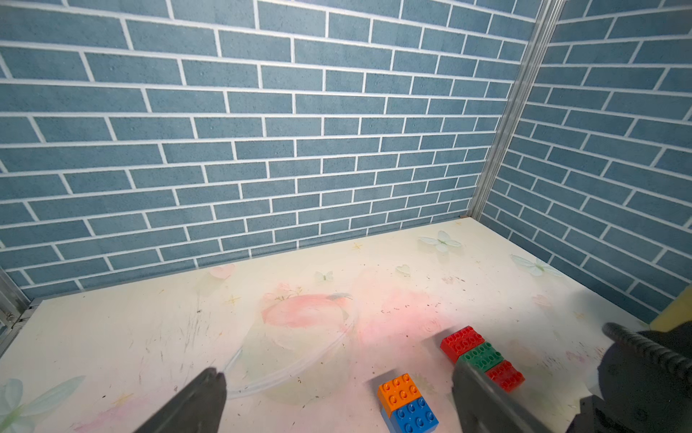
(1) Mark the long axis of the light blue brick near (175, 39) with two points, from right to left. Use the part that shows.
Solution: (215, 43) and (130, 35)
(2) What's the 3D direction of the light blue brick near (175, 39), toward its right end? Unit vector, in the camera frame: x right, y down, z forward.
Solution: (0.92, -0.13, 0.38)
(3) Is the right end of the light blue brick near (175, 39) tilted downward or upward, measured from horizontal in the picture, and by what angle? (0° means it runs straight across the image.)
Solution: 5° down
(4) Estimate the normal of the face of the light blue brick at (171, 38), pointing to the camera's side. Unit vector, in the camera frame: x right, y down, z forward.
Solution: (0.39, 0.48, -0.79)
